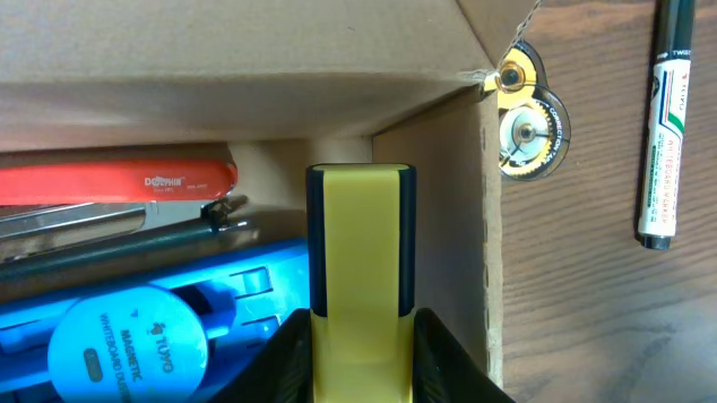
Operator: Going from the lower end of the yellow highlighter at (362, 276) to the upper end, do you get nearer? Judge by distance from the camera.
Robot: Yes
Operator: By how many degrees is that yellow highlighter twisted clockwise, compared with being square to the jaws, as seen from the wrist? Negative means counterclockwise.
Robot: -1
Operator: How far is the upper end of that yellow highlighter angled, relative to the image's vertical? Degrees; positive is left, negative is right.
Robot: 0
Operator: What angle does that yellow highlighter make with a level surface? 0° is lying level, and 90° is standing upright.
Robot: 1 degree
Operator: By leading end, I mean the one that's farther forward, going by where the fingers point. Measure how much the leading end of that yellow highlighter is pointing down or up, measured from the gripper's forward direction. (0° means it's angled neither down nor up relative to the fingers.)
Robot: 70 degrees up
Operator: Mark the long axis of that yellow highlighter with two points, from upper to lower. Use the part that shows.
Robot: (362, 164) and (362, 402)
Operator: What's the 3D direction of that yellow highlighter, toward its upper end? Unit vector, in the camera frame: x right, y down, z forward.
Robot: (0.00, -0.99, -0.10)
